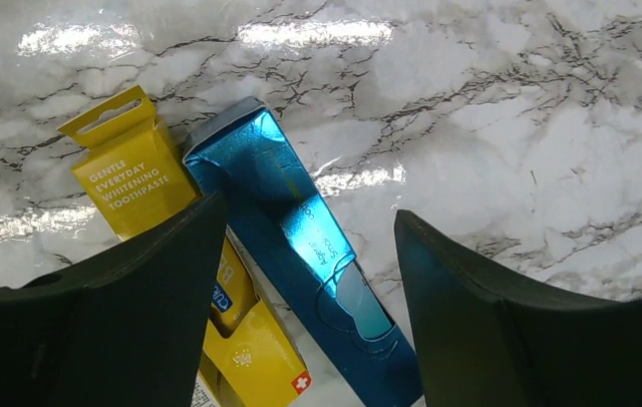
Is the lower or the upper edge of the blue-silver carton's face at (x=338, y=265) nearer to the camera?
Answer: Upper
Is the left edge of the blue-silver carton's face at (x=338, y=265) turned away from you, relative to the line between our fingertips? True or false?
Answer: False
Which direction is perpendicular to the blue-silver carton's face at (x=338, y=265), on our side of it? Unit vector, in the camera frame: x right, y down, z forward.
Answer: [0.31, 0.31, -0.90]
